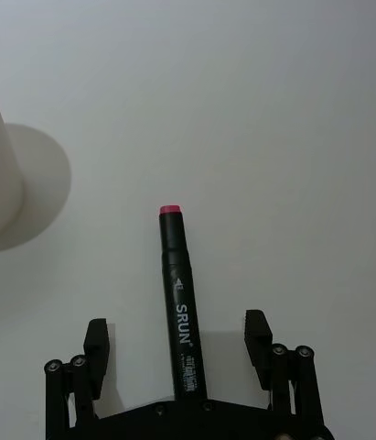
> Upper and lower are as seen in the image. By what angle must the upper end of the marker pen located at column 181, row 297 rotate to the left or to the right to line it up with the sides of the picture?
Turn it 7 degrees to the right.
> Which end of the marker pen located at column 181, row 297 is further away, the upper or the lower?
The upper end.
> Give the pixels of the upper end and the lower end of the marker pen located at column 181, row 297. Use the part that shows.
column 169, row 205 and column 194, row 399
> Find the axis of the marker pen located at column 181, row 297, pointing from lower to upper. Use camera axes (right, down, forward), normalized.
(-0.13, -0.92, 0.37)
